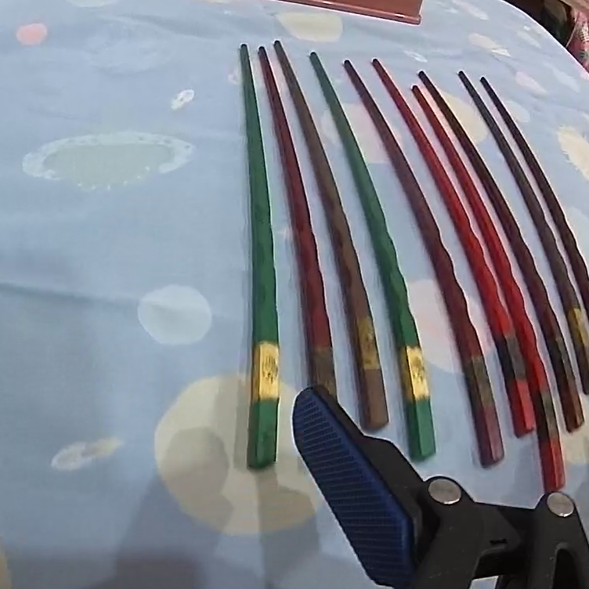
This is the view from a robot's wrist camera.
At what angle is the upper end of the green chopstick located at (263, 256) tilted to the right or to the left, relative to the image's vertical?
Left by 2°.
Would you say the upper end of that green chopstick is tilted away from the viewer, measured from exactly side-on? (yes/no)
Yes.
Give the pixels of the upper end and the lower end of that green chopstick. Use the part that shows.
(242, 45) and (260, 468)
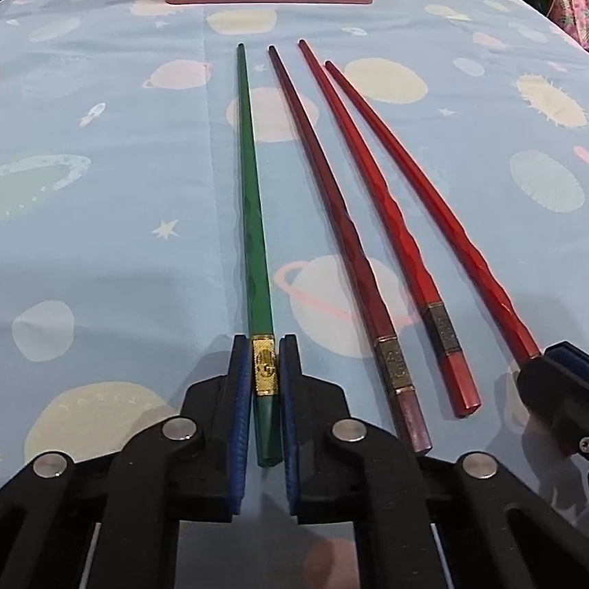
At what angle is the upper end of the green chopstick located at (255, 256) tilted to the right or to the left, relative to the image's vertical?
Left by 4°.
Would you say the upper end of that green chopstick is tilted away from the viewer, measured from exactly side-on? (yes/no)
Yes.
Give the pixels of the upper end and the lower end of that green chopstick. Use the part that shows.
(239, 44) and (272, 467)
